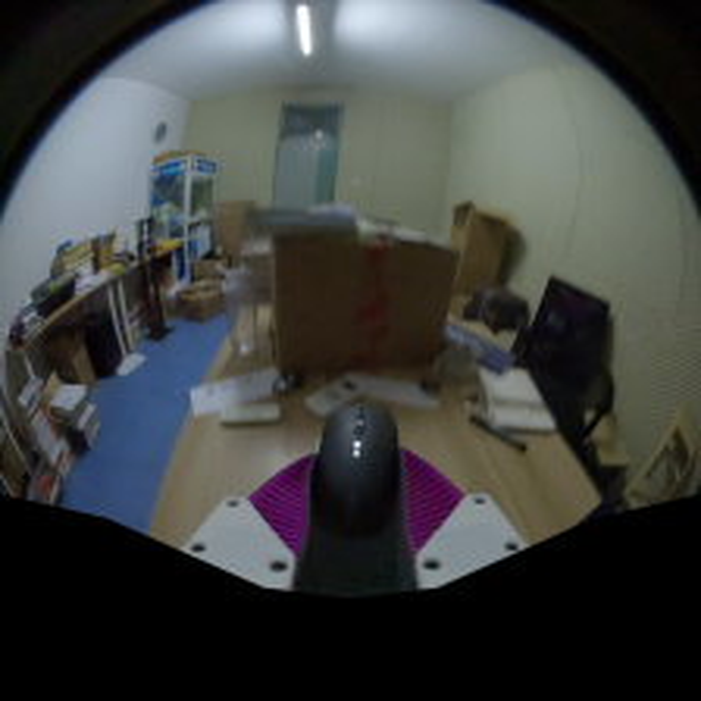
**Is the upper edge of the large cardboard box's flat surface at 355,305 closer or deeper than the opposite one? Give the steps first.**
Normal (right, down, forward): (0.25, 0.50, -0.83)
Result: Closer

